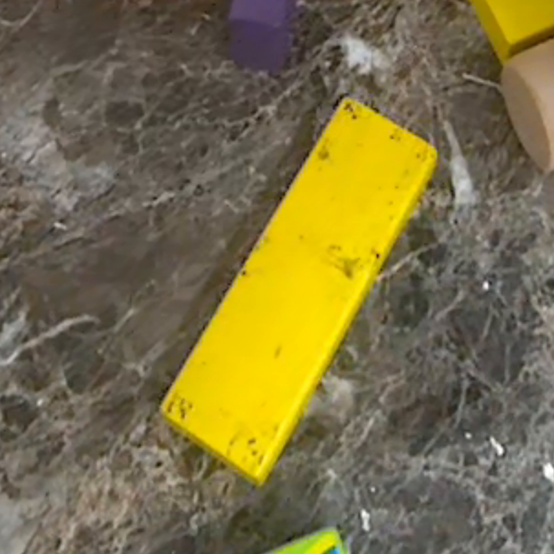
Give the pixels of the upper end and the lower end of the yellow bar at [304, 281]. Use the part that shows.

[397, 122] and [206, 450]

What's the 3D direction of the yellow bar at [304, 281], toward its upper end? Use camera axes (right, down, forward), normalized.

[0.53, -0.82, 0.20]

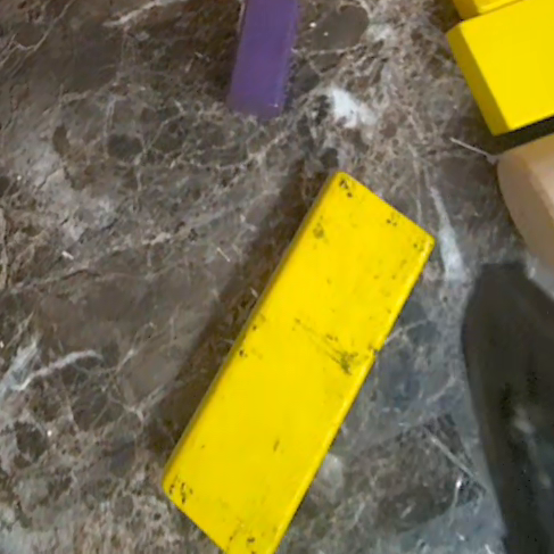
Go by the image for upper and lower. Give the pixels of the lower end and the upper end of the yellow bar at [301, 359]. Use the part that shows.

[207, 539] and [384, 201]

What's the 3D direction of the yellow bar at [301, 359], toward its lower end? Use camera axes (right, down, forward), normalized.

[-0.55, 0.83, 0.01]

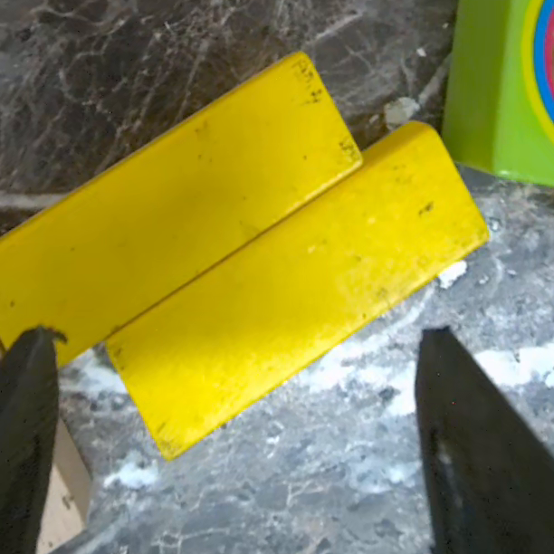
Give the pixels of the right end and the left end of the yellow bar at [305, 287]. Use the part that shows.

[464, 171] and [134, 412]

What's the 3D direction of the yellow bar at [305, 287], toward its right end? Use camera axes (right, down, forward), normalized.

[0.84, -0.54, -0.06]

